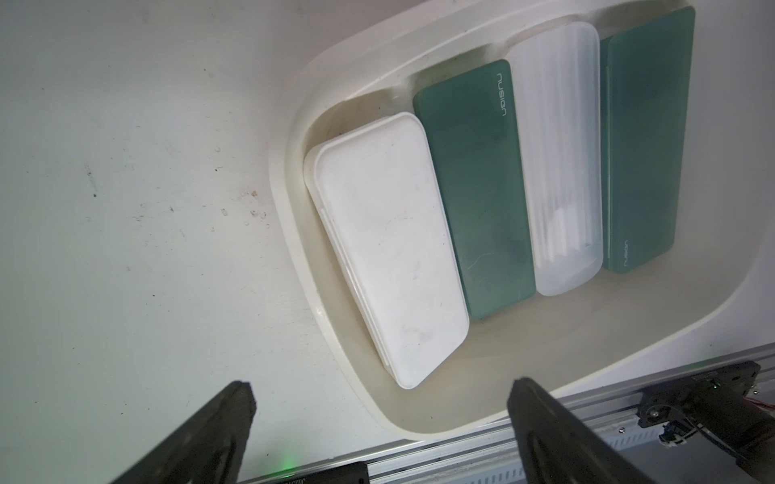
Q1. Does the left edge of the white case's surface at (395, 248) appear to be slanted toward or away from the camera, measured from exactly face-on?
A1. toward the camera

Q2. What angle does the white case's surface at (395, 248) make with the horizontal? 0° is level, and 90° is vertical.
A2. 10 degrees

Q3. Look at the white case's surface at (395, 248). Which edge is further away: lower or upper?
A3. the lower edge

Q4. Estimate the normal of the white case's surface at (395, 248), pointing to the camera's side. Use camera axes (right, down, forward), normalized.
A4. [0.34, 0.27, -0.90]

